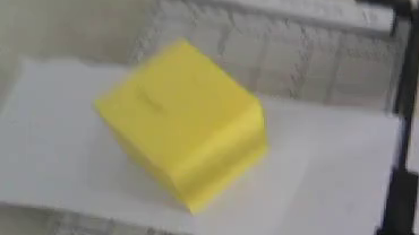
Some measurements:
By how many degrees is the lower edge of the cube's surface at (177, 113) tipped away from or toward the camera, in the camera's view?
32 degrees toward
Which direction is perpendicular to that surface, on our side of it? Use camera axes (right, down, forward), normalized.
[-0.16, -0.52, -0.84]
